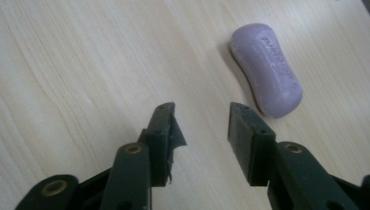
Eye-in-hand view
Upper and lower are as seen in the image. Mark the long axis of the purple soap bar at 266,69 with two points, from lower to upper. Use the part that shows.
287,114 and 245,24
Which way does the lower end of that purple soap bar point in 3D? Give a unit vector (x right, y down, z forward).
x=0.40, y=0.92, z=-0.05
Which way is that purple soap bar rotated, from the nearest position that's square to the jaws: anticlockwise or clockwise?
Anticlockwise
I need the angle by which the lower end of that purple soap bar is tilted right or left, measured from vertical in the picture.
Right by 25 deg
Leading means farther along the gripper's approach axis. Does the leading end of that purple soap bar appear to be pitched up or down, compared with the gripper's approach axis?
Up
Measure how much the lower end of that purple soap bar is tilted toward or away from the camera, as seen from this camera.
Toward the camera by 3 deg
